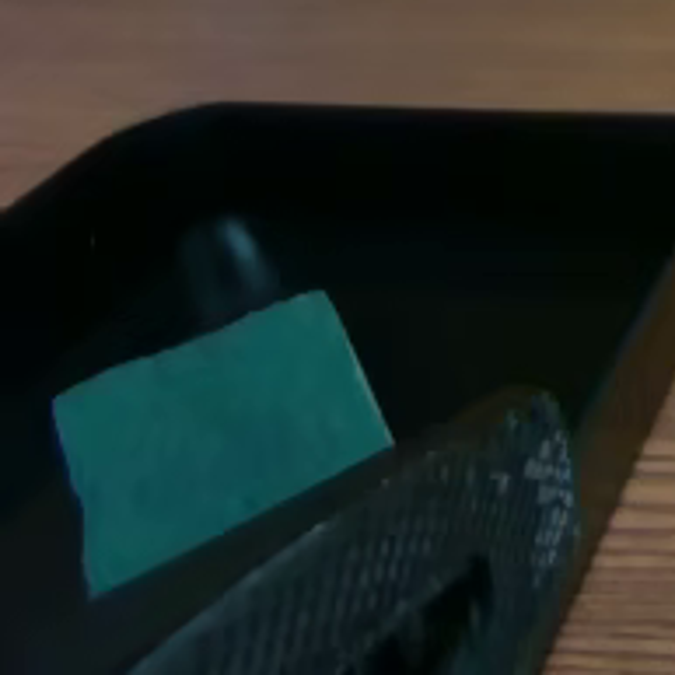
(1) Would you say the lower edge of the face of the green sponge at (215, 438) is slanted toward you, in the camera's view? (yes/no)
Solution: Yes
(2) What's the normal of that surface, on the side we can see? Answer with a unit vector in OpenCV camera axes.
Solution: (-0.26, -0.71, -0.65)
